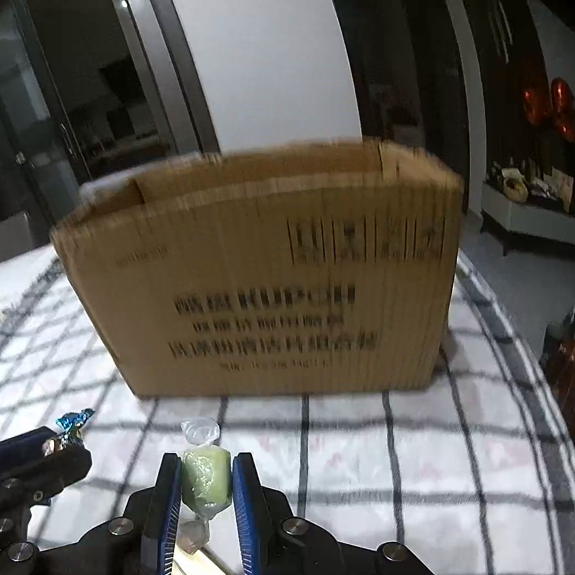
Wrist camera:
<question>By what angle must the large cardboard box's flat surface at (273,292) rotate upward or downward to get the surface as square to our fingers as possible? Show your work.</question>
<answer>Normal (right, down, forward): x=0.00, y=0.55, z=-0.84
Fingers: x=-0.24, y=0.00, z=0.97
Result: turn it up by 34°</answer>
